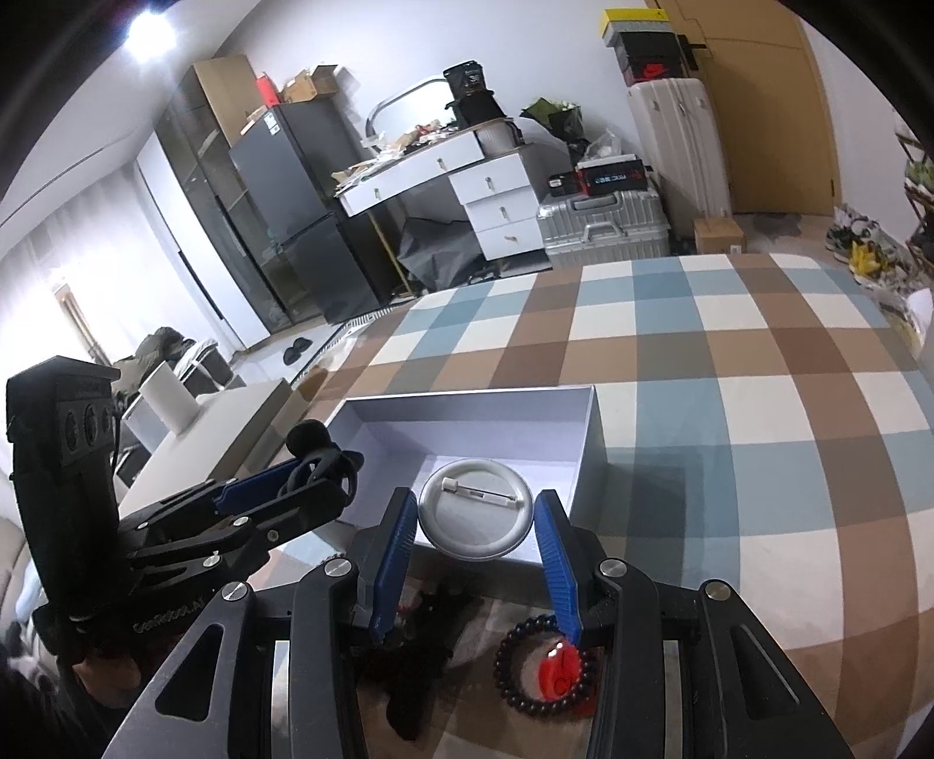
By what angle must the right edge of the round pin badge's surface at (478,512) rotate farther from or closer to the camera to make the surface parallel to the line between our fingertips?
Turn it farther from the camera by 2 degrees.

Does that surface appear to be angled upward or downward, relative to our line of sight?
Upward.

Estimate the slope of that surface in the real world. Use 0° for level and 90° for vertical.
25 degrees.

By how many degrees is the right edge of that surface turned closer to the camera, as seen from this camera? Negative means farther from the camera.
1

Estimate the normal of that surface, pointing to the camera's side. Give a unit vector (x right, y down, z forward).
x=-0.05, y=-0.60, z=-0.79

